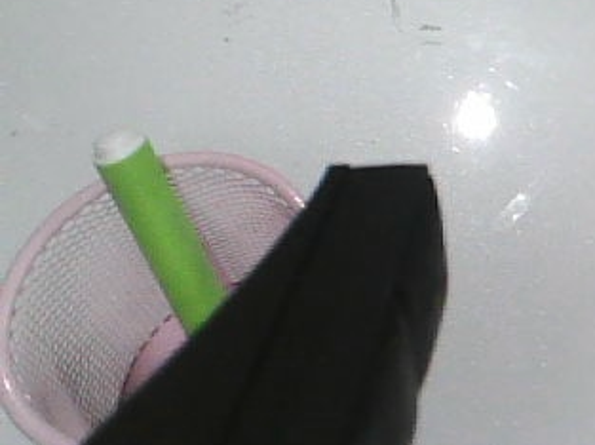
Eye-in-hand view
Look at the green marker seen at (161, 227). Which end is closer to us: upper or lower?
The upper end

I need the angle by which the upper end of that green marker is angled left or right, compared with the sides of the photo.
Left by 28°

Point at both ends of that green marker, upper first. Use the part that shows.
(112, 133) and (211, 321)

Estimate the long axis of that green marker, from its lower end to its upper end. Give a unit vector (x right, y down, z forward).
x=-0.36, y=-0.77, z=-0.52

